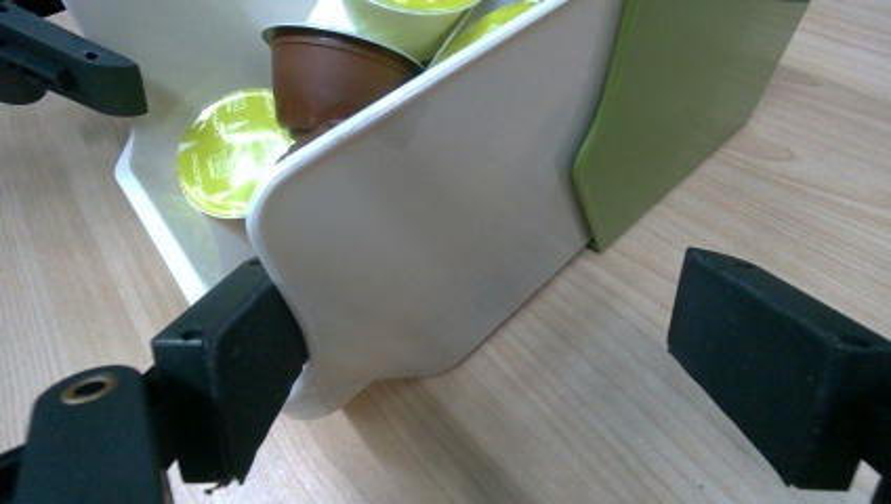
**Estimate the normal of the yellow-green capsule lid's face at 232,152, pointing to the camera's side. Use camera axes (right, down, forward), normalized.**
[-0.07, -0.25, -0.97]

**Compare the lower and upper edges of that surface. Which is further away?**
the upper edge

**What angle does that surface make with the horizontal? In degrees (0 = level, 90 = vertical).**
23°

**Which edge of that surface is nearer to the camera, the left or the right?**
the right edge

